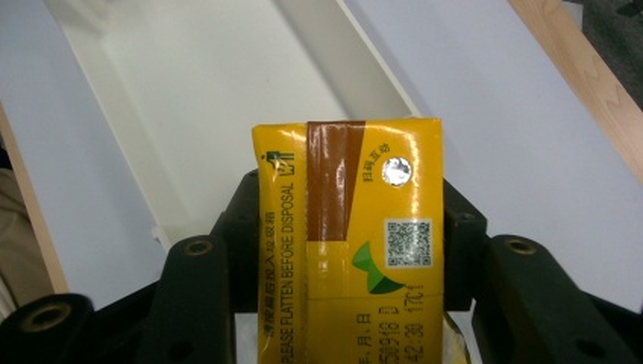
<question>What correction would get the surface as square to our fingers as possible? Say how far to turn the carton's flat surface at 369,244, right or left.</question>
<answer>0°</answer>
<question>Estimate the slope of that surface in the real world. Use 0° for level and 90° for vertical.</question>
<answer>11°</answer>
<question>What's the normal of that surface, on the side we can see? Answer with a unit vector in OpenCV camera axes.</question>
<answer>(0.01, -0.01, -1.00)</answer>
